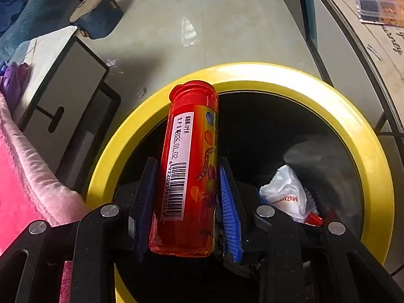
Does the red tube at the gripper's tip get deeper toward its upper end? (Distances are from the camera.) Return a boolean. True
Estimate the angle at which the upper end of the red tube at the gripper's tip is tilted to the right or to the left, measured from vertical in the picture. To the right by 5°
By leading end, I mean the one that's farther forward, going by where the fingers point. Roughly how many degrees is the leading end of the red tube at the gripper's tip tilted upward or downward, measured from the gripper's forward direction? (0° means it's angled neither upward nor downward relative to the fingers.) Upward by 39°
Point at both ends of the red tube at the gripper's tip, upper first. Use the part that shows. (196, 80) and (180, 256)
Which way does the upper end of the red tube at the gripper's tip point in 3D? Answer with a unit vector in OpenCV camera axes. (0.05, -0.90, 0.44)
